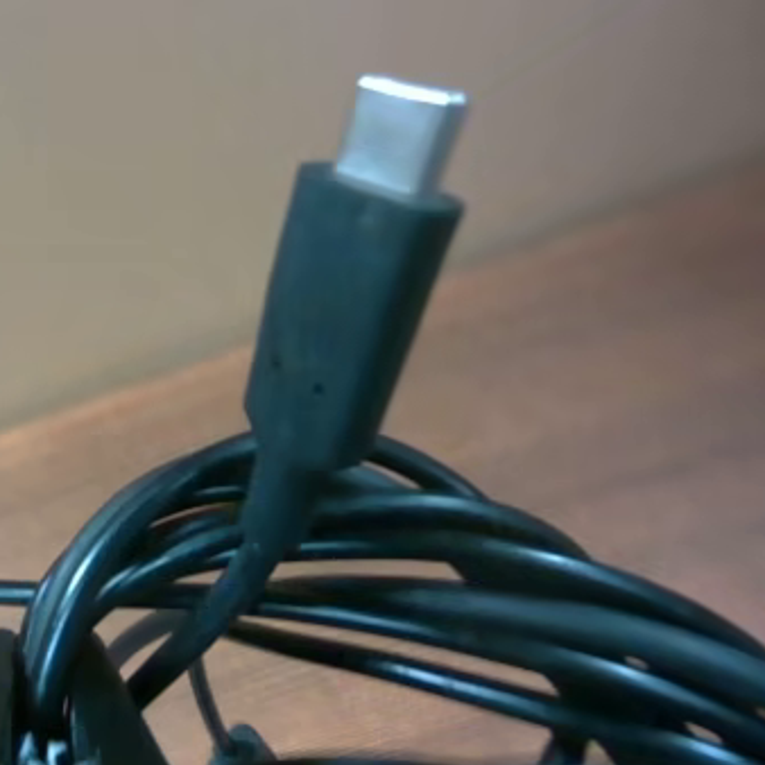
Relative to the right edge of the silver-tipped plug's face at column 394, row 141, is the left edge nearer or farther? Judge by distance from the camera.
Farther.
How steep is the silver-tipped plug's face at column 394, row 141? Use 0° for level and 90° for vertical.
64°.
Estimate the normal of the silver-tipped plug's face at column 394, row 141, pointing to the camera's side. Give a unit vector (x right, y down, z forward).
(-0.35, 0.24, -0.91)
